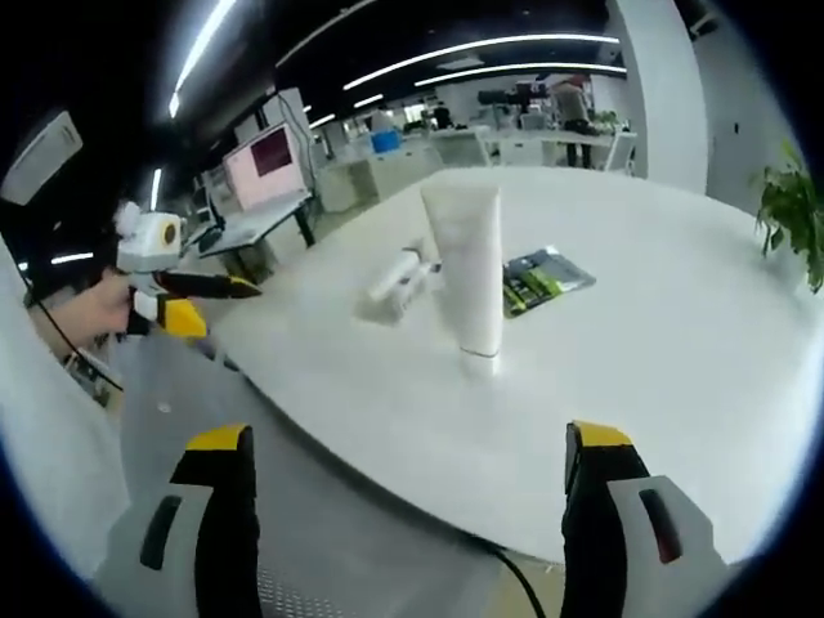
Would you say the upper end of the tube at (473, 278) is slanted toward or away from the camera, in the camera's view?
toward the camera

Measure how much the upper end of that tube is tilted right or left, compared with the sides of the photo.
left by 6 degrees

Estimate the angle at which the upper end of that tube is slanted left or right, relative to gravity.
right by 1 degree

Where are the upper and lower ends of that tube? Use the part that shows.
(460, 181) and (480, 376)

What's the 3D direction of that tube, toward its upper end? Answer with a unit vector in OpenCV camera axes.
[-0.21, -0.80, -0.56]

